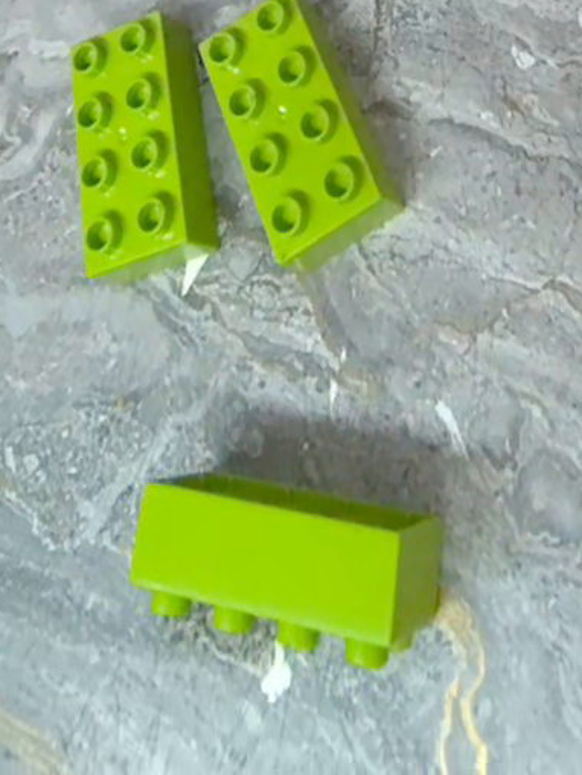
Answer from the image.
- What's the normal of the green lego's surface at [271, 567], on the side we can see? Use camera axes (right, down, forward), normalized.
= (-0.43, -0.01, -0.90)
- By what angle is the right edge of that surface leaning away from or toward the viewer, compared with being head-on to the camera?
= 26° toward the viewer.
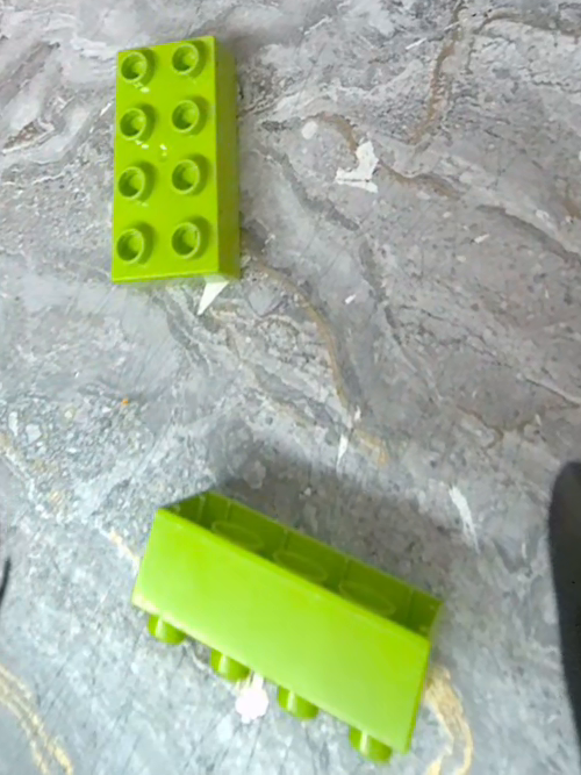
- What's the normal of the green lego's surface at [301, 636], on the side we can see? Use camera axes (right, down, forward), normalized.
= (-0.28, 0.02, -0.96)
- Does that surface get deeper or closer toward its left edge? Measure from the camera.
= Deeper.
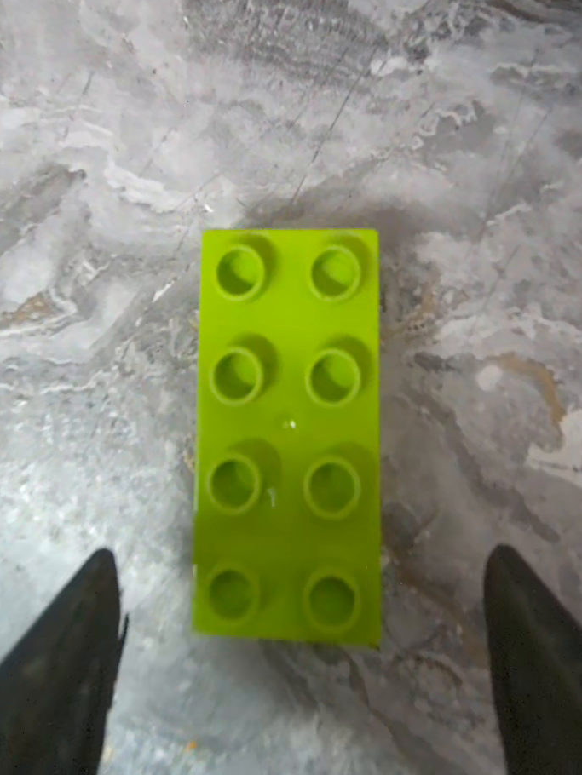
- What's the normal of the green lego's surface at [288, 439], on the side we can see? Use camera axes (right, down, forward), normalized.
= (-0.11, 0.09, -0.99)
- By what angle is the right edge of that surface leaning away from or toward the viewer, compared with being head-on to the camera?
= 7° toward the viewer.
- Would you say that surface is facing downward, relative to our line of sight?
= Yes.
